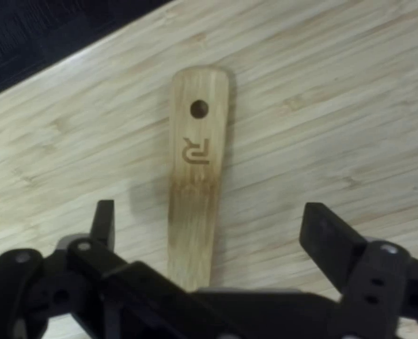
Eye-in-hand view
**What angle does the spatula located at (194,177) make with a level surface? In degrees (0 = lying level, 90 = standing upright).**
10°

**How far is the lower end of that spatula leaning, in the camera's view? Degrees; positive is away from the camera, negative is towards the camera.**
19

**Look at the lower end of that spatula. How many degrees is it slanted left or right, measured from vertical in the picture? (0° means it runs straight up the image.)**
4° left

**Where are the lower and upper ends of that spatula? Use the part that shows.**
(187,290) and (202,65)

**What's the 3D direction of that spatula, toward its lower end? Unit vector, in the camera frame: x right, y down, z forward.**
(-0.08, 0.96, 0.27)

